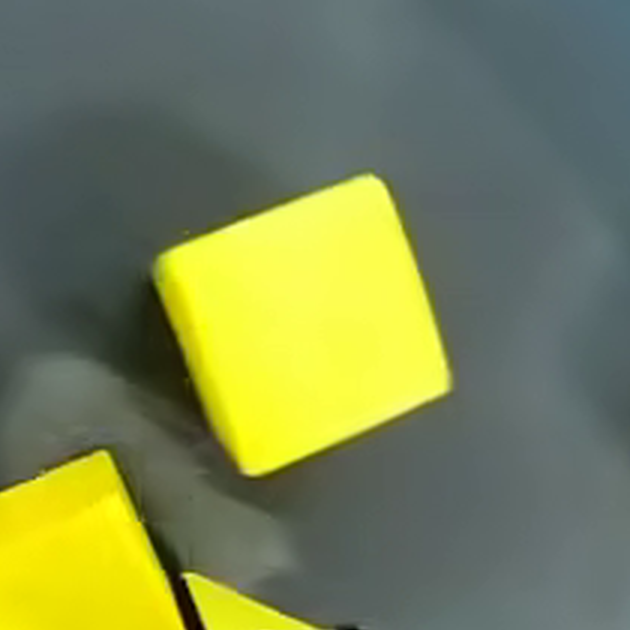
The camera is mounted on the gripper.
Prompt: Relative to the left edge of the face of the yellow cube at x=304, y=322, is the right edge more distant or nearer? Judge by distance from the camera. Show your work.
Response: Normal (right, down, forward): [0.30, -0.01, -0.95]
Result: More distant.

